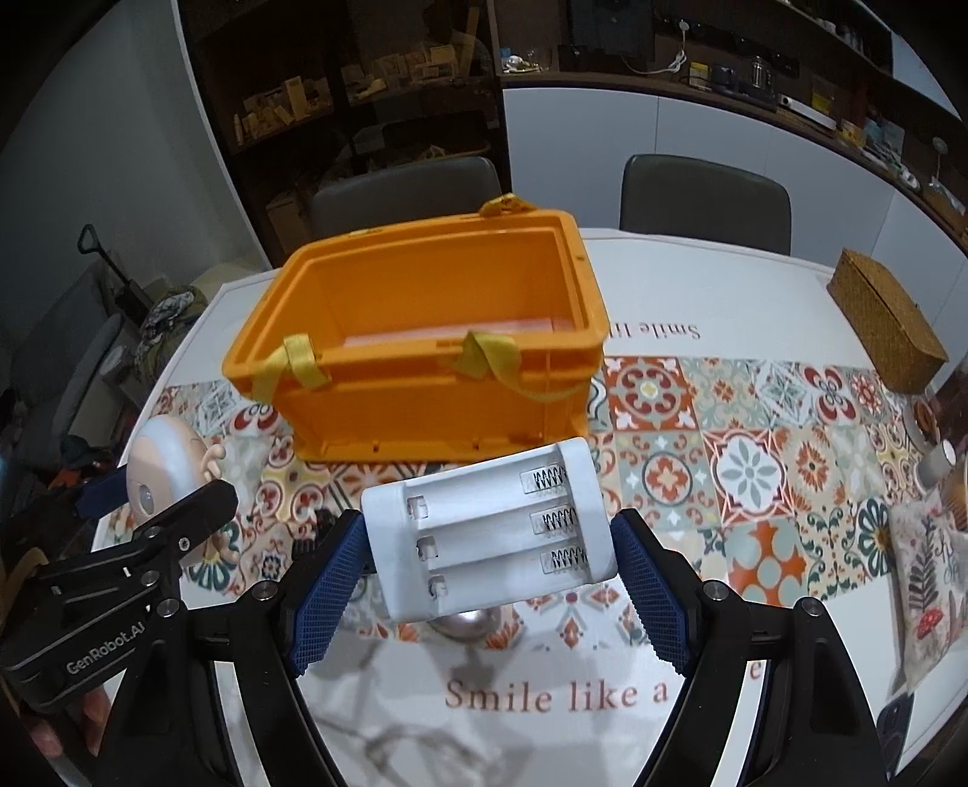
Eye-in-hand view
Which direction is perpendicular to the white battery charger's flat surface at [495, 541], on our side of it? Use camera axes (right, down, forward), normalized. [-0.05, -0.28, -0.96]
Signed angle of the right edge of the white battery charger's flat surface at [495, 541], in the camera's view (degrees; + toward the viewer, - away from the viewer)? 1
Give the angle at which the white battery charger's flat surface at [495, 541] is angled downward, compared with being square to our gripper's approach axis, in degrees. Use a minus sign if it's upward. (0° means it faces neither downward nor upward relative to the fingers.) -28
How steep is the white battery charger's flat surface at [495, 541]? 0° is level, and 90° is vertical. 22 degrees
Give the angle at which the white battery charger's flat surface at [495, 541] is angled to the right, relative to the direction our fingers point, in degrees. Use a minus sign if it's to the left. -3
